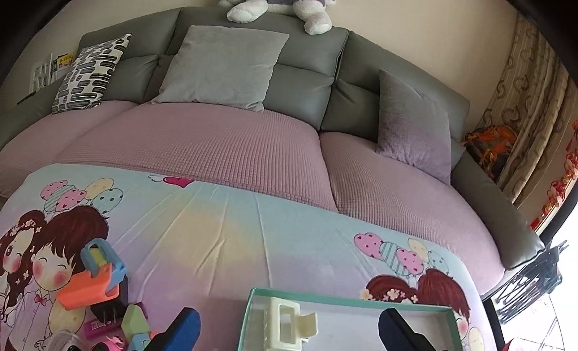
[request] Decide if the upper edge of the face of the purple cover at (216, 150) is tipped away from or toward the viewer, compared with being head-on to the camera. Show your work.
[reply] Normal (right, down, forward): x=0.29, y=-0.79, z=-0.54
Result: away
